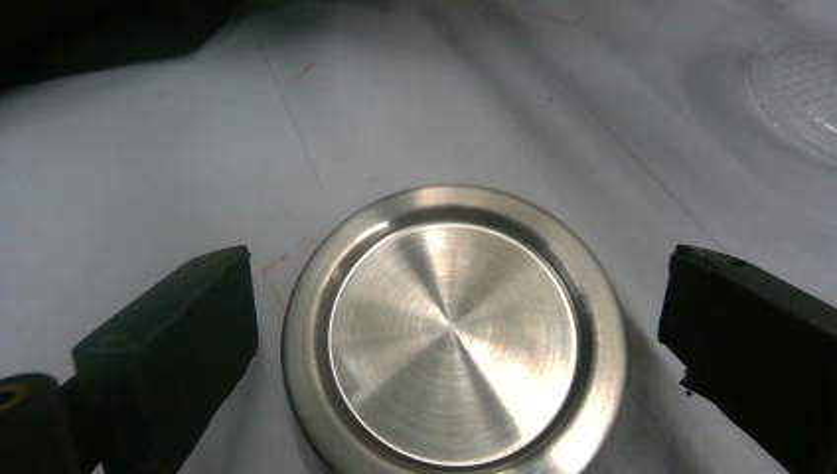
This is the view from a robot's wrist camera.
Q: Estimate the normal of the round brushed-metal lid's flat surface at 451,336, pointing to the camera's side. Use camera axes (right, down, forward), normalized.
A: (-0.06, -0.46, -0.89)
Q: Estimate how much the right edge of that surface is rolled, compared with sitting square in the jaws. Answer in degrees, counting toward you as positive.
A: 4
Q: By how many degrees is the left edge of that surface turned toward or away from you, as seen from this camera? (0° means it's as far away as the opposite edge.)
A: 0 deg
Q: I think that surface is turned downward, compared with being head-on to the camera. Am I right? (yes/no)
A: no
